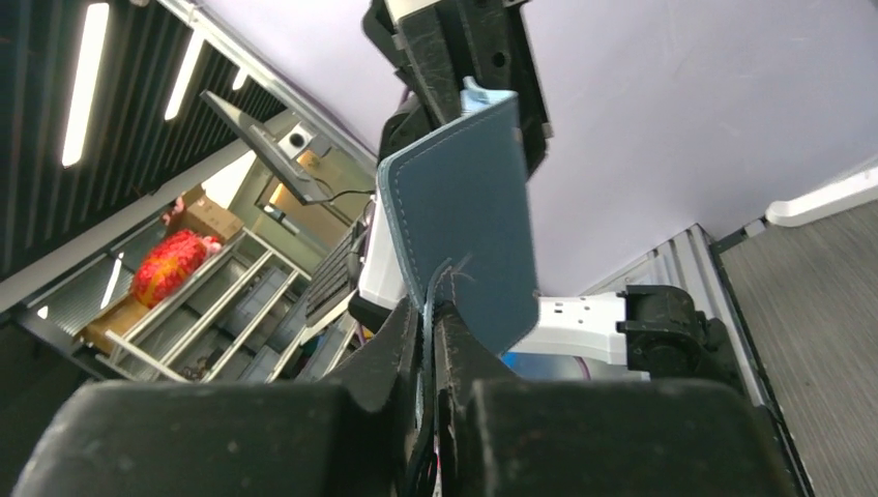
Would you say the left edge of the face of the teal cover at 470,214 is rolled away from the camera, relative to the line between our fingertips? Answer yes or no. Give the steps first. Normal (right, down, forward): x=0.65, y=0.14, z=-0.75
Line between the fingertips: x=1.00, y=0.00, z=0.02
Result: No
